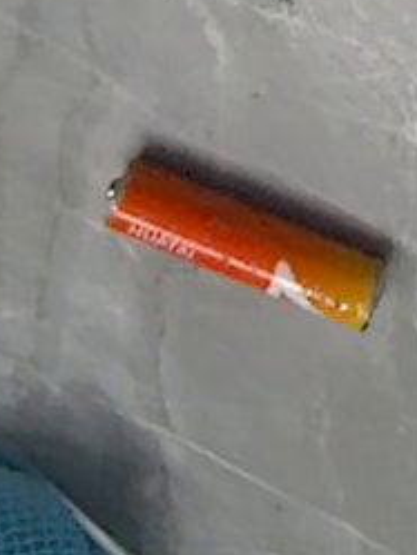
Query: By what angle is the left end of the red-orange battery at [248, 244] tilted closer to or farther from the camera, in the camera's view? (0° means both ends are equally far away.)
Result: 1° closer
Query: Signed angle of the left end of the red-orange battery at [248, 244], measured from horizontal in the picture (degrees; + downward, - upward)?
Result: -23
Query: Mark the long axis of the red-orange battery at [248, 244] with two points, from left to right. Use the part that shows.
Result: [116, 187] and [377, 299]
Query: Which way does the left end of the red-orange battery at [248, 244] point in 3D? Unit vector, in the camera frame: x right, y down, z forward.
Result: x=-0.92, y=-0.39, z=0.00
